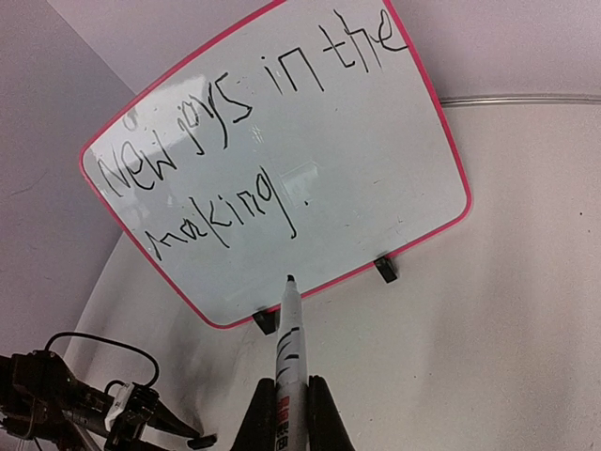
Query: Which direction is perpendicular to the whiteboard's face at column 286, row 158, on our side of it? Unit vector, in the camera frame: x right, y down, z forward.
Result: [0.02, 0.48, -0.88]
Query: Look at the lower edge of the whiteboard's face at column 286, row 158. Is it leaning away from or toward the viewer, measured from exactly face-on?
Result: away
